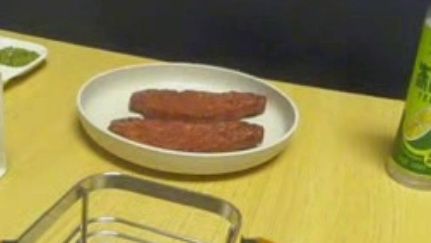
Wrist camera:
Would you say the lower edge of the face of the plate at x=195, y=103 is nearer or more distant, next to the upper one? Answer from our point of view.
nearer
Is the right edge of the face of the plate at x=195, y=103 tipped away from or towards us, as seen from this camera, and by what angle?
6° away
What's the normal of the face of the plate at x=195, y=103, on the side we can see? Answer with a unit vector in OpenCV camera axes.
[0.07, -0.87, -0.49]
